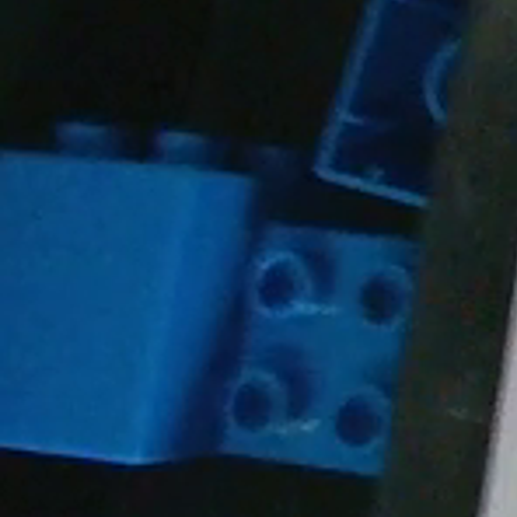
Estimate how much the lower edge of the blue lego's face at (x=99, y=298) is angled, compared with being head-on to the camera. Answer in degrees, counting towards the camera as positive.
4

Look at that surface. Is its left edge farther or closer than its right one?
Farther

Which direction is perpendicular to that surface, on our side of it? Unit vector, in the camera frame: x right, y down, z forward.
(-0.61, -0.06, -0.79)

